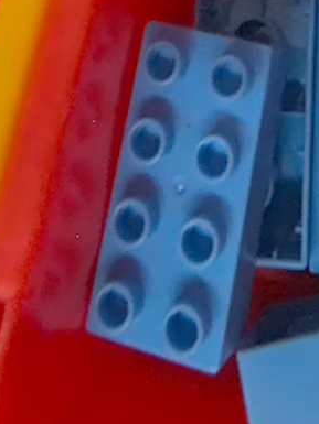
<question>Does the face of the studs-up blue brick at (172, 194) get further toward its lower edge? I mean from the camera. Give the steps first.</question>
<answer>Normal (right, down, forward): [-0.27, 0.16, -0.95]
Result: Yes.</answer>
